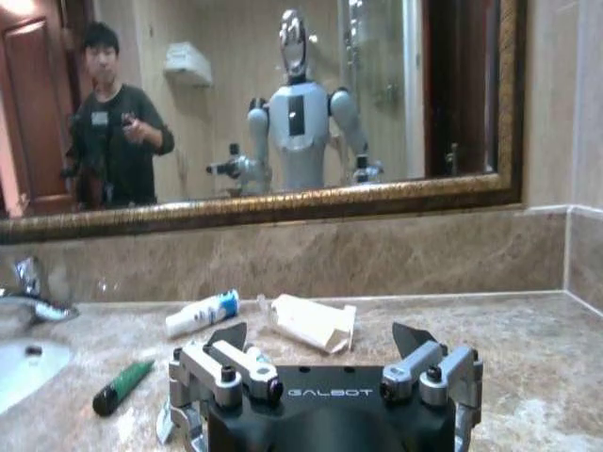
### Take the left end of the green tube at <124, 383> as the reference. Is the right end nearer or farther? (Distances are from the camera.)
Farther

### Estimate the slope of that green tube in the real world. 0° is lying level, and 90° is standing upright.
85 degrees

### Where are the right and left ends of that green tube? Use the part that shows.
<151, 358> and <94, 411>

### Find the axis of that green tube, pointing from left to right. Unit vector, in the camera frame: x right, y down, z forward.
x=0.11, y=-0.10, z=0.99

